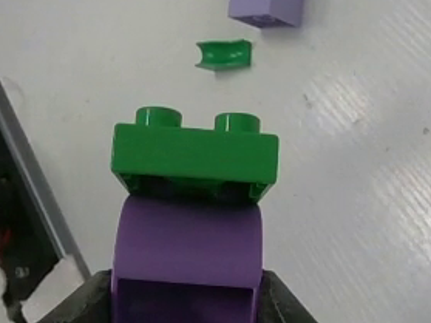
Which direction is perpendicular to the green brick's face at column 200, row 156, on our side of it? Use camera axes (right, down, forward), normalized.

(0.04, -0.02, -1.00)

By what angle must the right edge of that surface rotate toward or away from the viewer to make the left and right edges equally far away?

Turn it toward the viewer by 1°.

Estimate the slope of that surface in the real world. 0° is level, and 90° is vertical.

45°.

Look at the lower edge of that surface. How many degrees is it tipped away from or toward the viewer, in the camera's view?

Toward the viewer by 2°.

